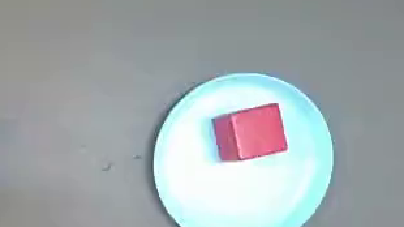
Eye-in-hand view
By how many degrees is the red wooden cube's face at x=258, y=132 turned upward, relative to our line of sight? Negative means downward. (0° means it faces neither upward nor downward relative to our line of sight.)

4

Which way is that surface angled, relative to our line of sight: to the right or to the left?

right

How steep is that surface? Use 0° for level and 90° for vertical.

1 degree

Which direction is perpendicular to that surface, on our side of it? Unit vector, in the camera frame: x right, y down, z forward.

x=0.31, y=-0.11, z=-0.94

